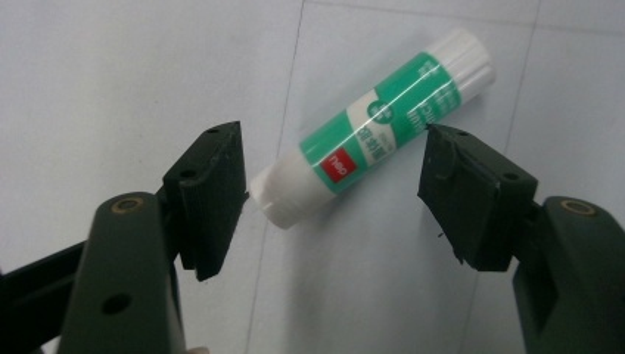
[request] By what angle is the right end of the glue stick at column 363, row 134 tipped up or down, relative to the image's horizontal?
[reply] 36° up.
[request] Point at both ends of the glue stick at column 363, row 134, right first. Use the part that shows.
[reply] column 483, row 47 and column 261, row 209
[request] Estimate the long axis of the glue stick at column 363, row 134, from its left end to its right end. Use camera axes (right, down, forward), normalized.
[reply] x=0.80, y=-0.58, z=-0.17
